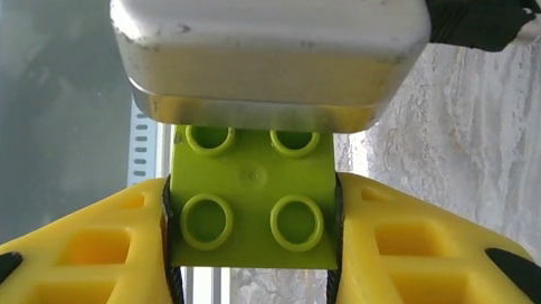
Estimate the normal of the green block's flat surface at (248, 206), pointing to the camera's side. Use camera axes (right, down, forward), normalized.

(-0.04, -0.06, -1.00)

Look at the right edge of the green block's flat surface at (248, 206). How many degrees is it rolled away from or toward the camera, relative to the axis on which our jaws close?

5° toward

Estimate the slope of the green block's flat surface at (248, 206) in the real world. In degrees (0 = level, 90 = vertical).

32°

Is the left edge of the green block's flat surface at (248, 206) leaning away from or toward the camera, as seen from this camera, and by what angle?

5° away

